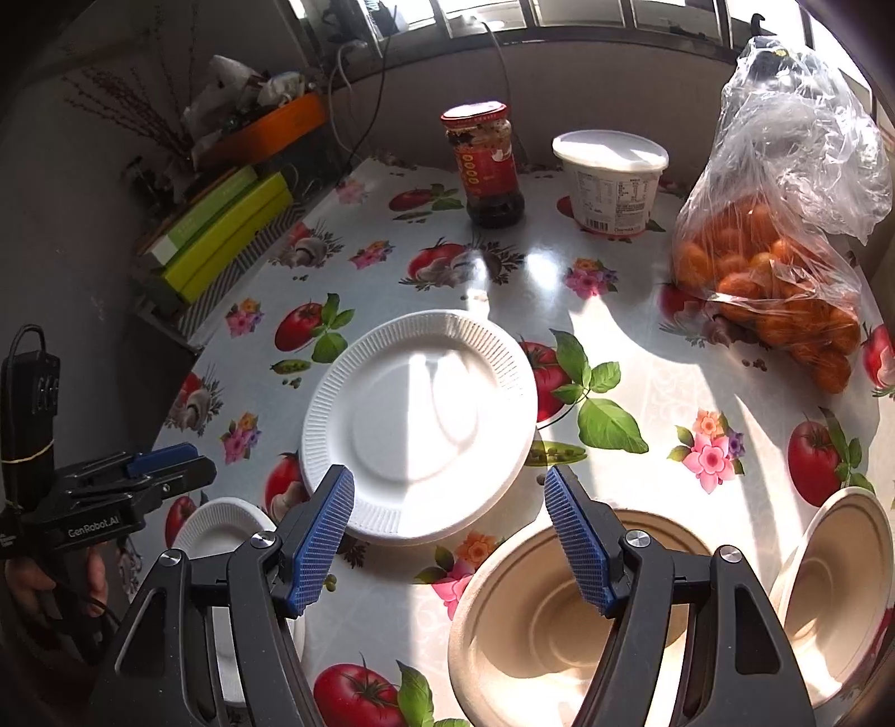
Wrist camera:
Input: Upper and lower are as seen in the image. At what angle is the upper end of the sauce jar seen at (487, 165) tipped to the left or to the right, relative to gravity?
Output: To the right by 2 deg.
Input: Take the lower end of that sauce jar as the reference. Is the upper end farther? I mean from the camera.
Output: No.
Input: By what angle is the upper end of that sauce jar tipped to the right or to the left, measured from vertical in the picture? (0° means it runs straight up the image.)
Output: To the left by 11 deg.
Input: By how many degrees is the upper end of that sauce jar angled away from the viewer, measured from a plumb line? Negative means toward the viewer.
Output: 1
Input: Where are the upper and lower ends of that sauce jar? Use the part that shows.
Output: (473, 103) and (499, 227)
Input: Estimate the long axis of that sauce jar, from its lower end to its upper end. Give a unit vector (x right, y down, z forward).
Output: x=-0.23, y=-0.59, z=-0.78
